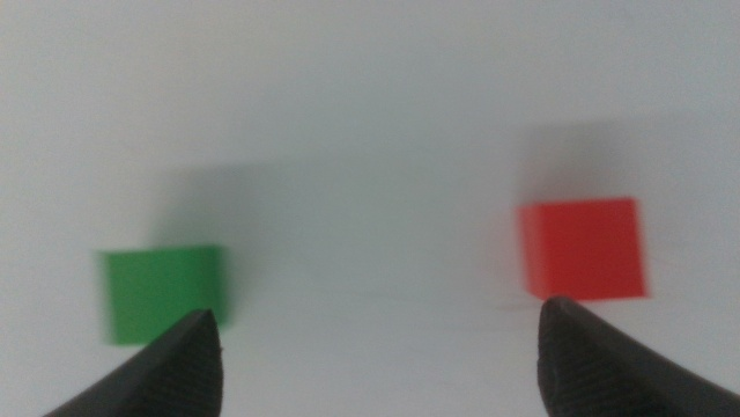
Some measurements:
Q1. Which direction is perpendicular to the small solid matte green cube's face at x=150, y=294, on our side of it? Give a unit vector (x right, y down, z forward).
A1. [-0.02, -0.02, -1.00]

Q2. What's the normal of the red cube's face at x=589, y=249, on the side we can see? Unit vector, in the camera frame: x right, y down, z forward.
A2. [-0.15, -0.08, -0.99]

